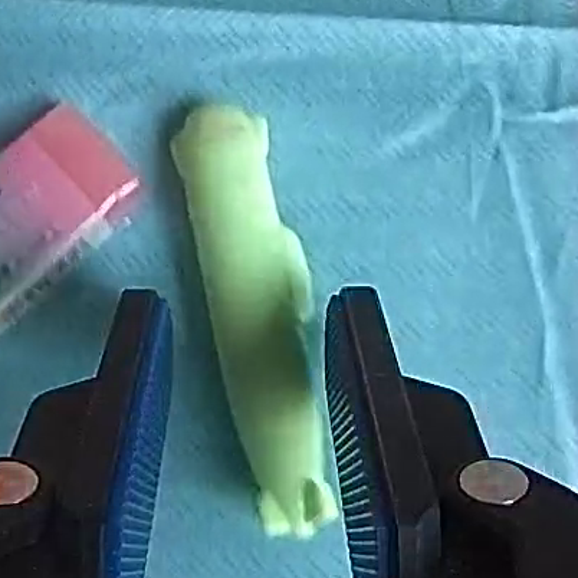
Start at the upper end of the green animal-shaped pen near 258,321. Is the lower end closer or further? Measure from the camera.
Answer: Closer.
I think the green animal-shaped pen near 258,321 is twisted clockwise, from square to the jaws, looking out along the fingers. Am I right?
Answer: Nope.
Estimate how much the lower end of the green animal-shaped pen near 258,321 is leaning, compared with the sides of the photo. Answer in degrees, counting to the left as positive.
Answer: -12
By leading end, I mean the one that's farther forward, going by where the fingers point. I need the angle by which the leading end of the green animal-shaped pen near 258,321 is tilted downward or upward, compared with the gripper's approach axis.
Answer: 51° upward.
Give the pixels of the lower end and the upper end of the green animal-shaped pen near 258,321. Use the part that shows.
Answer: 305,537 and 212,103
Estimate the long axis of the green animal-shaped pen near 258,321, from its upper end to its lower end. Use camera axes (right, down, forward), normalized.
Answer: x=0.21, y=0.96, z=-0.17
